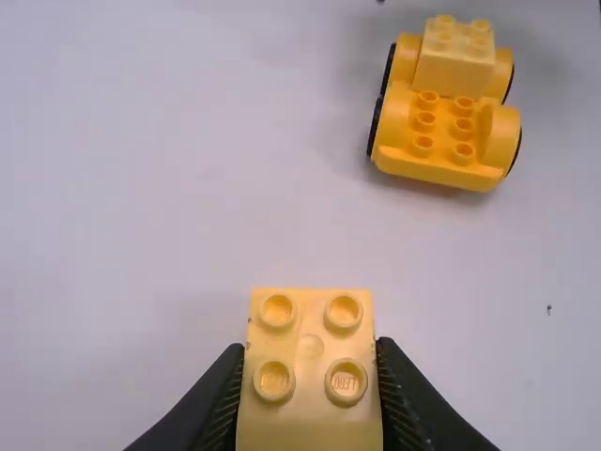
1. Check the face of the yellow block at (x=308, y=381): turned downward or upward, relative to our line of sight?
Up
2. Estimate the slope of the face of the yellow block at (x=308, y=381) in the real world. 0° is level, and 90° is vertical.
3°
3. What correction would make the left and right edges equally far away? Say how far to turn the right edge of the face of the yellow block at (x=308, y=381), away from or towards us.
Turn it 1° away from us
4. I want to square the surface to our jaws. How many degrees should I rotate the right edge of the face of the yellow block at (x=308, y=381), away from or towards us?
Turn it 1° away from us
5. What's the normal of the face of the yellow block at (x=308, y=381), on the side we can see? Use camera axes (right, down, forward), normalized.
x=-0.04, y=-0.57, z=-0.82
